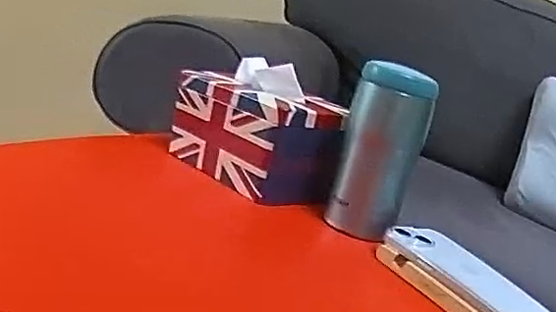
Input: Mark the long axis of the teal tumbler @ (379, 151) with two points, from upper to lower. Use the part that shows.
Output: (402, 66) and (356, 238)
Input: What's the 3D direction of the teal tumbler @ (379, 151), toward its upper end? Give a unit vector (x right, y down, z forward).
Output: x=0.19, y=-0.96, z=-0.23
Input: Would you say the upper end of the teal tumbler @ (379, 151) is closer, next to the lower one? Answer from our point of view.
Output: yes
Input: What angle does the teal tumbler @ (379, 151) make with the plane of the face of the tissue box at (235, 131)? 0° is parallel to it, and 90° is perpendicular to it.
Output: 0 deg
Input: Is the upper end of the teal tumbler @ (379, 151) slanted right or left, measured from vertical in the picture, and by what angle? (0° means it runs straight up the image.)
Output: right by 15 deg
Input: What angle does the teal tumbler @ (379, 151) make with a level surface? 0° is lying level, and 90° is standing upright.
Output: 88 deg
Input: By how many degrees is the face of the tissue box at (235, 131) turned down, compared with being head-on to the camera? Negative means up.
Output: -1
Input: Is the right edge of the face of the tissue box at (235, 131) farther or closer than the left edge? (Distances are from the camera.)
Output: closer
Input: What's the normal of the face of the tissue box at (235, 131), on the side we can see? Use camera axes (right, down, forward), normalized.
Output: x=-0.75, y=0.00, z=-0.66
